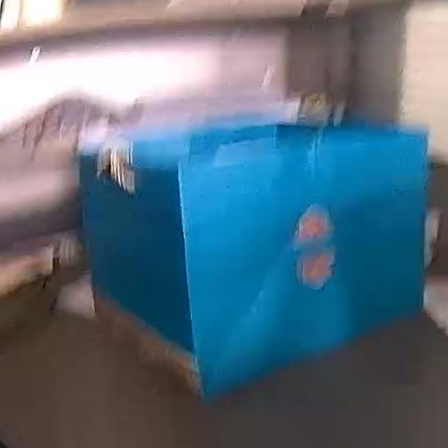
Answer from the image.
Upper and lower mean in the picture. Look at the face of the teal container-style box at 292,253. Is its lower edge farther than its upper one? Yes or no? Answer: Yes
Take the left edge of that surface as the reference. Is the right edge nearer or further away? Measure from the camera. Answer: Further away
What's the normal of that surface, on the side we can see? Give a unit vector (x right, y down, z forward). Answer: (0.50, 0.15, -0.85)
